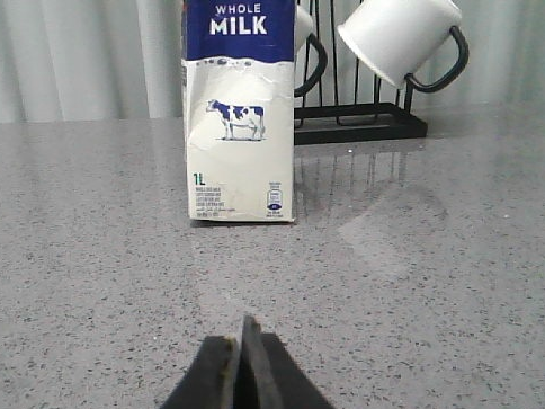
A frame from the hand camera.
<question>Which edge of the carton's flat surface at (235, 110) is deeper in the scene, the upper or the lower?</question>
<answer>Lower.</answer>
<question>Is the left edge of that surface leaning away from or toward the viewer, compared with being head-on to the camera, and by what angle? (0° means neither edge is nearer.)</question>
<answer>Away by 6°.</answer>
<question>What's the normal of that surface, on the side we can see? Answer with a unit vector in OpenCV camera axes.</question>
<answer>[-0.05, 0.30, -0.95]</answer>
